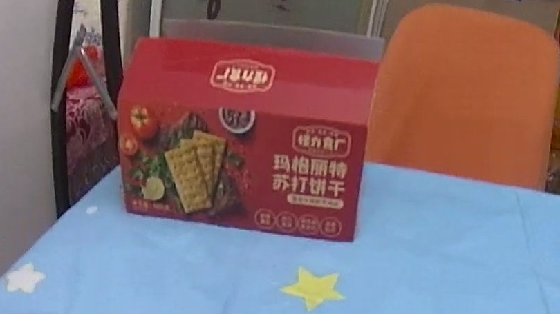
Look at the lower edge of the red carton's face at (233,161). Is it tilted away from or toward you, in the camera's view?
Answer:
Away.
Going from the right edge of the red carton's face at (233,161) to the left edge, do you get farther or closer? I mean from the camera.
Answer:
Farther.
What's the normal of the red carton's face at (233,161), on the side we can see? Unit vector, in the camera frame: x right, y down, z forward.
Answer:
(-0.22, 0.38, -0.90)
